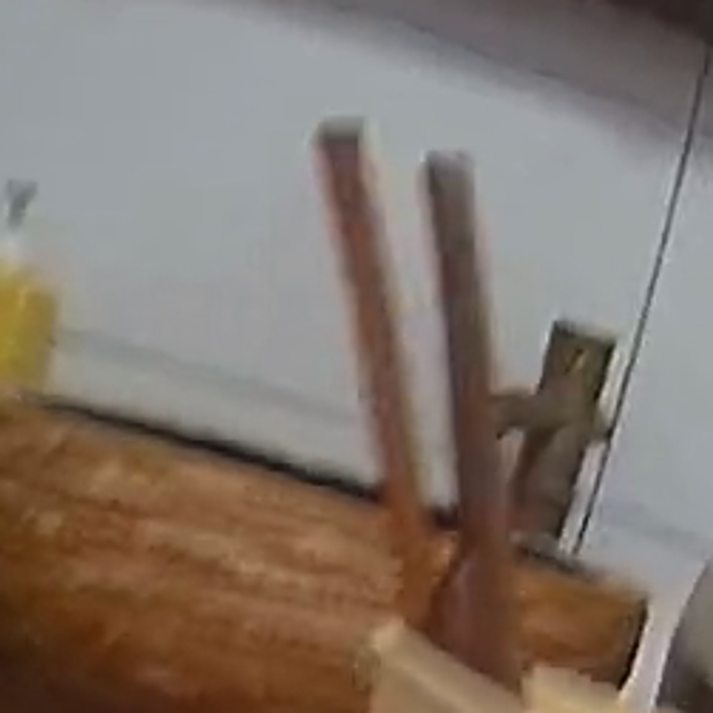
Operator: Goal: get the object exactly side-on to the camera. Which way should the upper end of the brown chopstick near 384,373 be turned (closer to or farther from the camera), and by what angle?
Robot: Turn it closer to the camera by 4 degrees.
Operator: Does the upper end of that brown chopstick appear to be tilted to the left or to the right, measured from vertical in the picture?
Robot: To the left.
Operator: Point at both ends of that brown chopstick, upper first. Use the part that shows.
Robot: 333,121 and 424,629
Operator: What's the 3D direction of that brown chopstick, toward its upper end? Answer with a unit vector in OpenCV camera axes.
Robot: x=-0.13, y=-0.99, z=0.08
